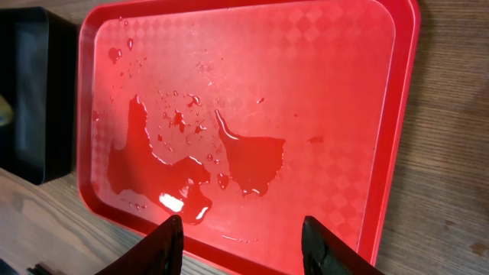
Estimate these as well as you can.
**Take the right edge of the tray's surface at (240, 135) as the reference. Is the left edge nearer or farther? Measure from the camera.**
Farther.

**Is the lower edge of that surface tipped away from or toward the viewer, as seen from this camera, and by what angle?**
Away by 4°.

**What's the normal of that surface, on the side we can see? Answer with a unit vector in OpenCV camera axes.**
x=-0.41, y=0.07, z=-0.91

